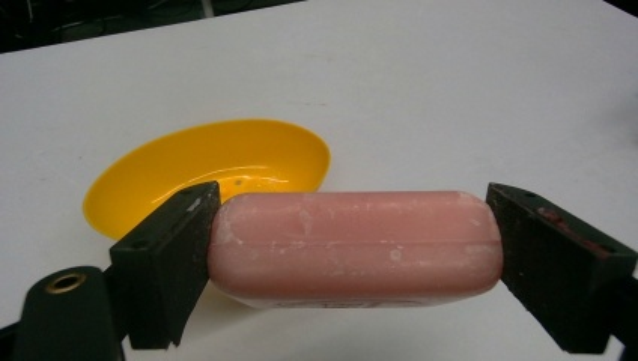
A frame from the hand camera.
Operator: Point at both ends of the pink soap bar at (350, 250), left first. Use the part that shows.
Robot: (209, 253) and (501, 246)
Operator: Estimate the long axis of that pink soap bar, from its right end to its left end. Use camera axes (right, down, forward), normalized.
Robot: (-1.00, 0.02, -0.01)
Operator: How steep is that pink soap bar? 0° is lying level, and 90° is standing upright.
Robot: 3°.
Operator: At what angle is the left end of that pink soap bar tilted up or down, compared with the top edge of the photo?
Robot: Down by 1°.
